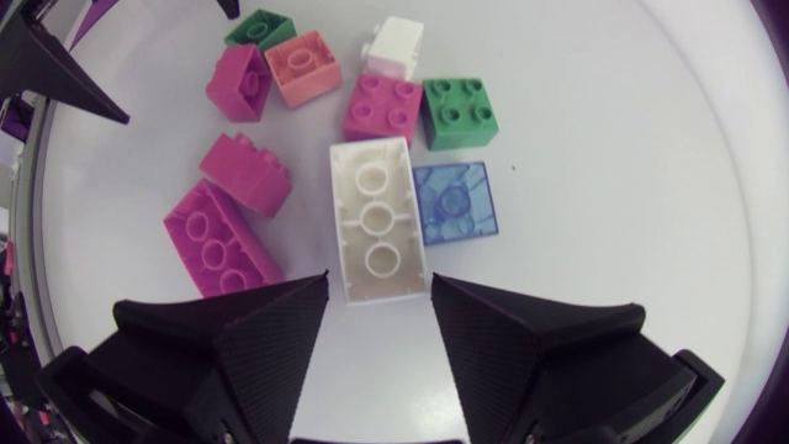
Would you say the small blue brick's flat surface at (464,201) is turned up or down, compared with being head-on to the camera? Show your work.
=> Normal (right, down, forward): (0.02, -0.16, -0.99)
Result: up
